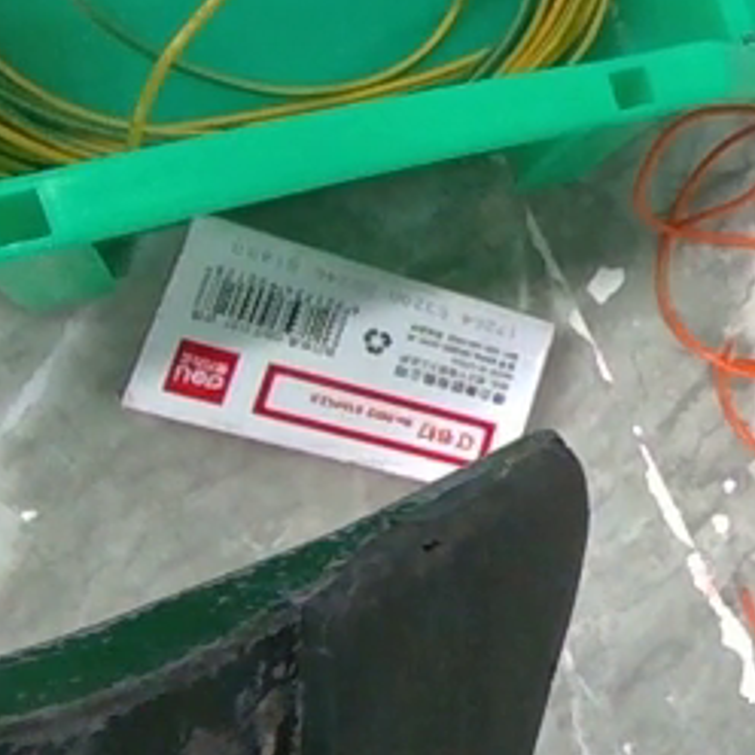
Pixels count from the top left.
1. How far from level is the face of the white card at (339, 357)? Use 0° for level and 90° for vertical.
2°
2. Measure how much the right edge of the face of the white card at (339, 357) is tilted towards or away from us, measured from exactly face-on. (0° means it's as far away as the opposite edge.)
away by 3°
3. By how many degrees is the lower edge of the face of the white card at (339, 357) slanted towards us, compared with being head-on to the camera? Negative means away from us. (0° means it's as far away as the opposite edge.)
3
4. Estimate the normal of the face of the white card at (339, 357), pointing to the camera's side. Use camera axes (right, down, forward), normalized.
x=0.07, y=-0.03, z=-1.00
